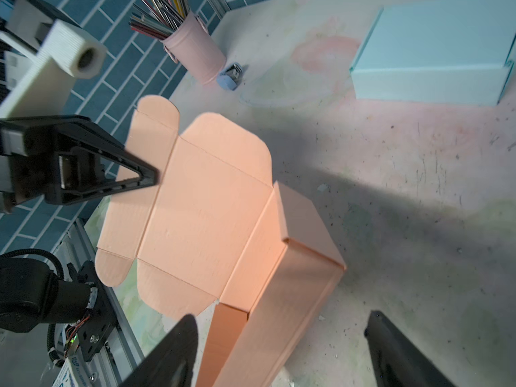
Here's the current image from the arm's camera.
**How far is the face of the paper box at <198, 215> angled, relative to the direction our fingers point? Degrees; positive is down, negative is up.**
-10

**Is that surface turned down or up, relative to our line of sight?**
down

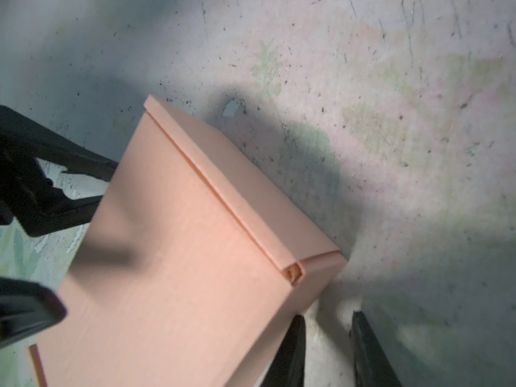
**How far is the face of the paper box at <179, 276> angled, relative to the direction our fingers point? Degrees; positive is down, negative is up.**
-32

